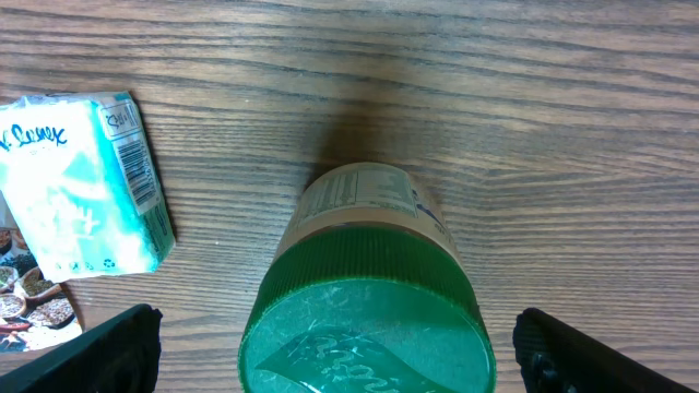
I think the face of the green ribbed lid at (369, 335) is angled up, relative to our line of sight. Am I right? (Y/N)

N

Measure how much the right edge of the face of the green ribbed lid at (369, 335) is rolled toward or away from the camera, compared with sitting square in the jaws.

Toward the camera by 4 deg

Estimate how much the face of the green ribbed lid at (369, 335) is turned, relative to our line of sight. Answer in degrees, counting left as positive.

1

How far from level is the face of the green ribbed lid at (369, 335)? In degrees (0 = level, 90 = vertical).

10 deg

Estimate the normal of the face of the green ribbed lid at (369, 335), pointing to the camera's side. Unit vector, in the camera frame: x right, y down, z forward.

[-0.07, 0.23, -0.97]

